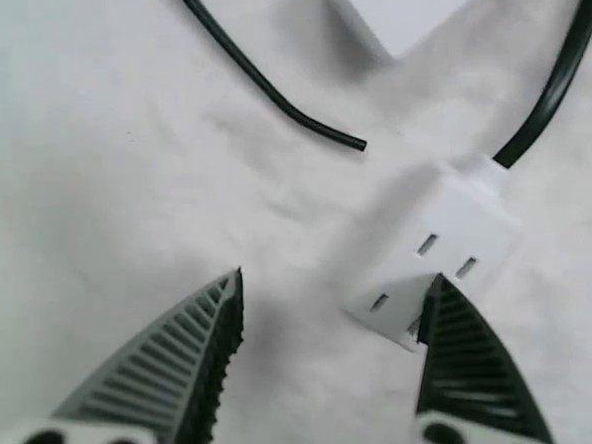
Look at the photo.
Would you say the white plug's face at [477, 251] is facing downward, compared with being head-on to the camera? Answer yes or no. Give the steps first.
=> Normal (right, down, forward): [-0.05, 0.31, -0.95]
Result: yes
